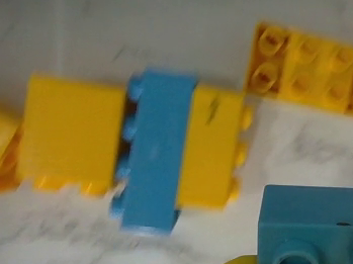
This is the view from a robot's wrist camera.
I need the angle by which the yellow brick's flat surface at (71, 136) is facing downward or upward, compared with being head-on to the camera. 2° down
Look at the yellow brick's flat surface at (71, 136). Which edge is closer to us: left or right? Right
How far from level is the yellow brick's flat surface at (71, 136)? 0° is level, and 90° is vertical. 1°
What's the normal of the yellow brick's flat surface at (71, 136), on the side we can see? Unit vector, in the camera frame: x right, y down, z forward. x=-0.09, y=0.01, z=-1.00
